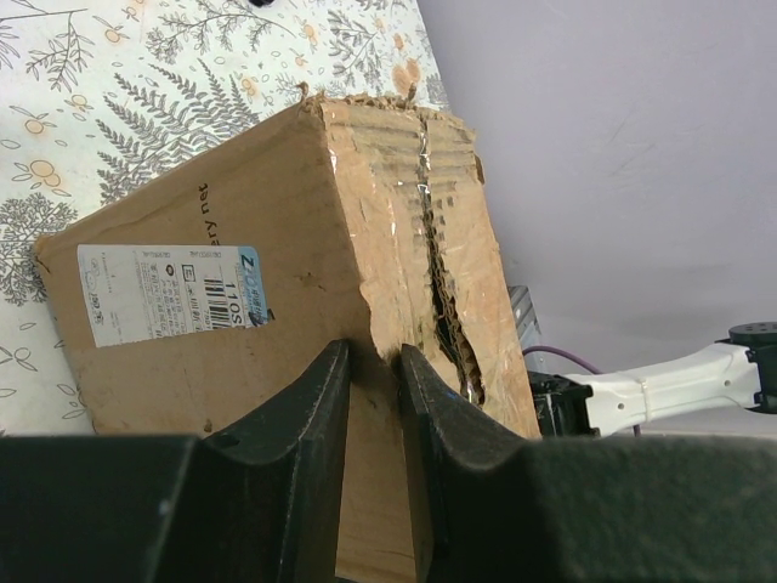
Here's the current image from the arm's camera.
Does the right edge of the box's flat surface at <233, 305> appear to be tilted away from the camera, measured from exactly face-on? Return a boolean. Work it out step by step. Normal (right, down, forward): (-0.54, 0.24, -0.81)
Result: false
